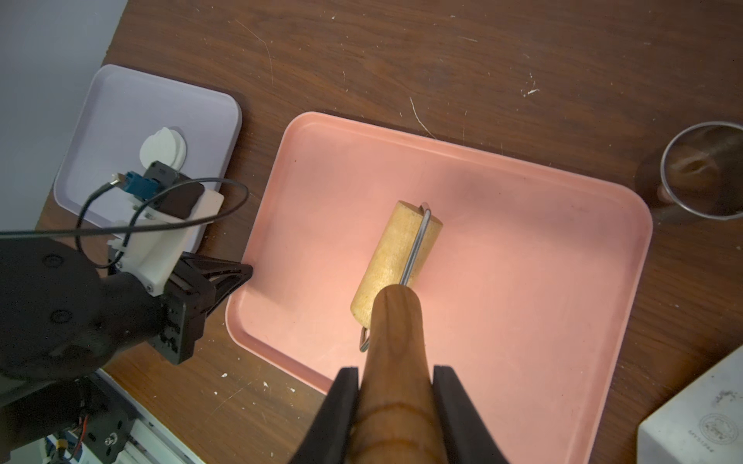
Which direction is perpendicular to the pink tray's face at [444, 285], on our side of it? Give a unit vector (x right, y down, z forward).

(-0.26, -0.16, -0.95)

